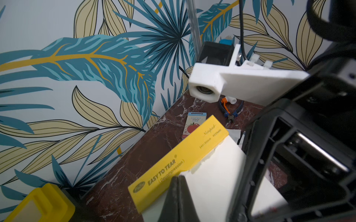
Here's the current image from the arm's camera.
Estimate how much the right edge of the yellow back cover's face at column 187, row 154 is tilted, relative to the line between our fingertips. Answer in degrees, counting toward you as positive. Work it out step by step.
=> Normal (right, down, forward): (-0.14, -0.37, -0.92)
Line between the fingertips: (1.00, 0.00, 0.00)
Result: 8
